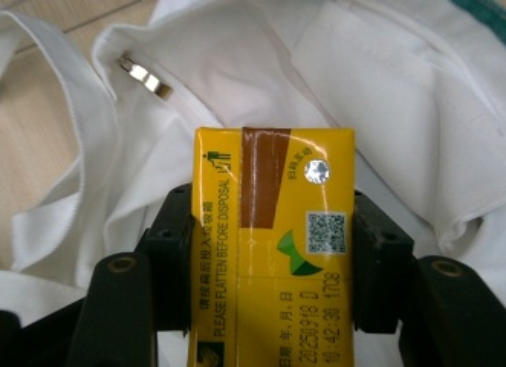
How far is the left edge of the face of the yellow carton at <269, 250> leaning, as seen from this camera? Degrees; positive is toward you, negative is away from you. 4
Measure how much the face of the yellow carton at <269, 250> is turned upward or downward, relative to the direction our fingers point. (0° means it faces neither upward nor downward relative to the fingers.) upward by 22°
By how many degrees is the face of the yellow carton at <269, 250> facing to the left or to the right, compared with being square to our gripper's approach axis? to the left by 3°
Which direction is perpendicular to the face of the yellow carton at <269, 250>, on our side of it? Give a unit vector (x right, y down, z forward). [0.03, -0.07, -1.00]
